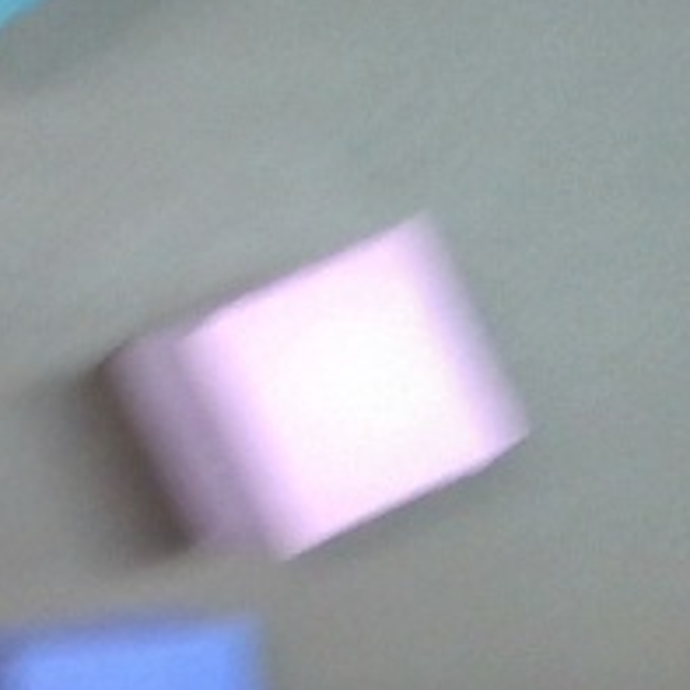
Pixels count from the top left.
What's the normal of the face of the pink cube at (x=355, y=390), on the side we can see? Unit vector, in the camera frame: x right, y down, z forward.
[0.45, -0.11, -0.89]
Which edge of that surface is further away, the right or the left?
The right edge
